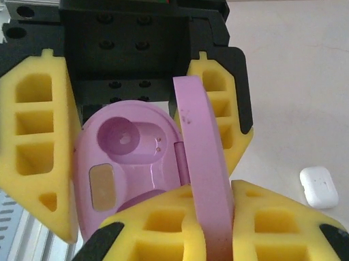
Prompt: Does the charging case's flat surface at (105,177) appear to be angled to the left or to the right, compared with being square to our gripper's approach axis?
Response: right

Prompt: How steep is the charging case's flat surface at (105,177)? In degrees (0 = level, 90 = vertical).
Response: 26 degrees

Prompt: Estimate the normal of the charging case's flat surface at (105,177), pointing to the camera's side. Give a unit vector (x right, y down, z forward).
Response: x=-0.03, y=-0.09, z=-1.00

